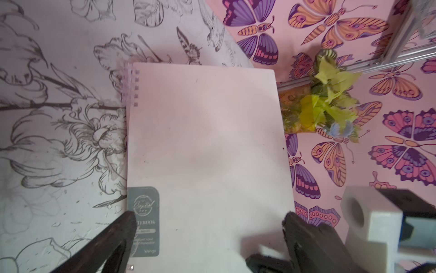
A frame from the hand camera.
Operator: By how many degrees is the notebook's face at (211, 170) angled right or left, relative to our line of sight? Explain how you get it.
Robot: Normal (right, down, forward): (0.17, -0.15, -0.97)
Result: 7° right
